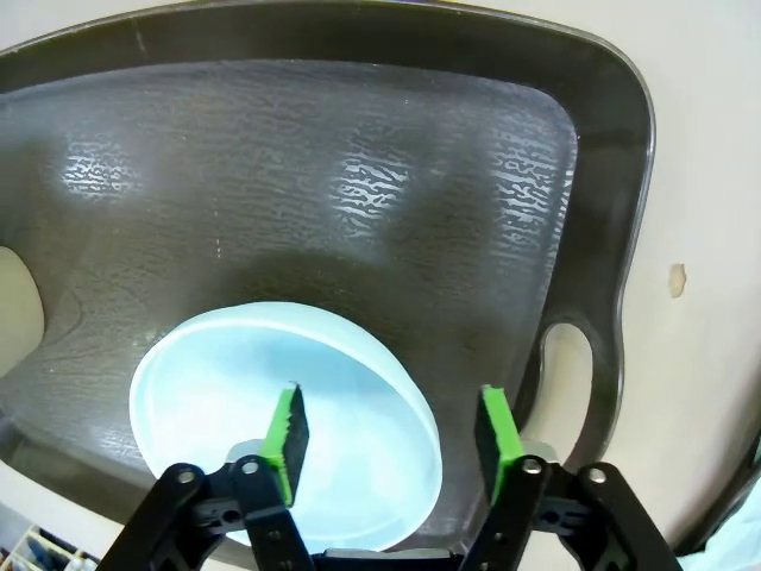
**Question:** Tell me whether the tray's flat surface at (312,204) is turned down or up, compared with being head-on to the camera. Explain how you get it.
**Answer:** Normal (right, down, forward): [-0.10, 0.36, -0.93]
Result: Down

